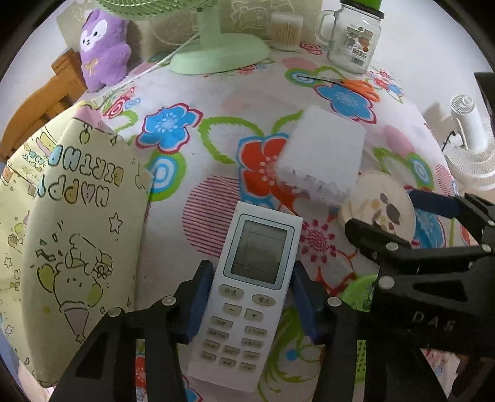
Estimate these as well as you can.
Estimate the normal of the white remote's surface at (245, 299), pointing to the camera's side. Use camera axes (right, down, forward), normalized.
x=-0.01, y=-0.41, z=-0.91
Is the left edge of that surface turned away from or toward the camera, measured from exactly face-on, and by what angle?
away by 1 degree
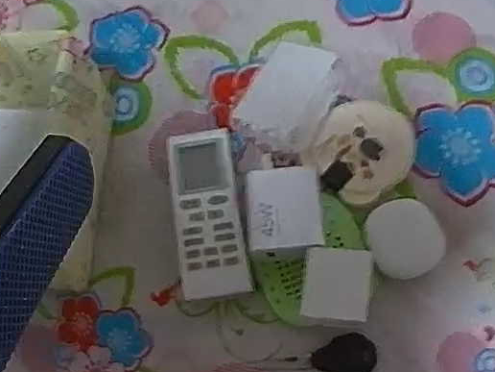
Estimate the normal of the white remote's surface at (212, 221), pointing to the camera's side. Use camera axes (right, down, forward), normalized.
x=-0.14, y=-0.39, z=-0.91
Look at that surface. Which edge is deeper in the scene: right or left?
left
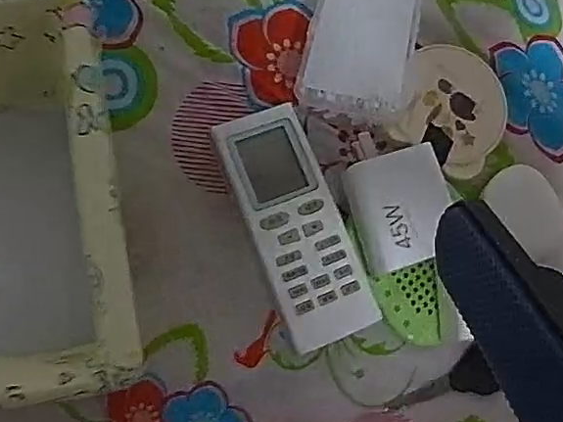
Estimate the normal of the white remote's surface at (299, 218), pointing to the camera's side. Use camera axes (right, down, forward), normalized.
x=0.19, y=-0.21, z=-0.96
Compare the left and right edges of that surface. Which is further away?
right
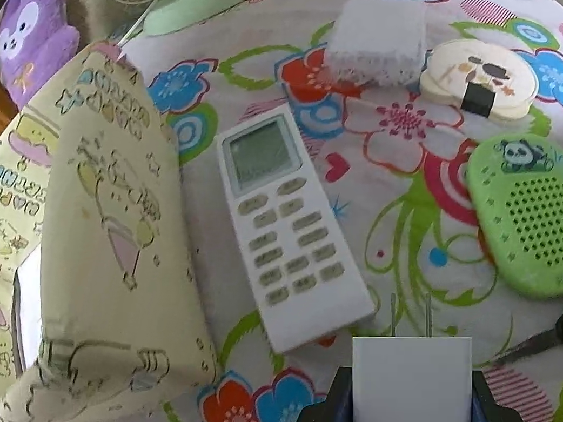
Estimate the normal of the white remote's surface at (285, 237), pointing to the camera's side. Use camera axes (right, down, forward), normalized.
x=-0.28, y=-0.45, z=-0.85
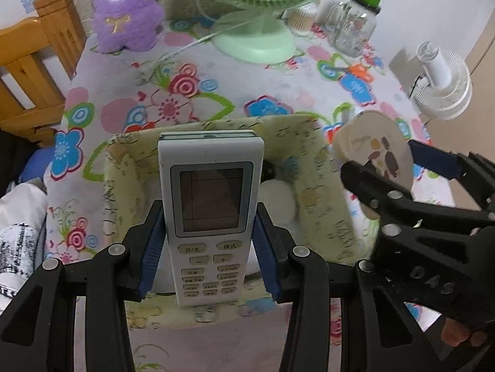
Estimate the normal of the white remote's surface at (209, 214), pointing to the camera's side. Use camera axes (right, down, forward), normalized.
x=0.26, y=0.49, z=-0.83
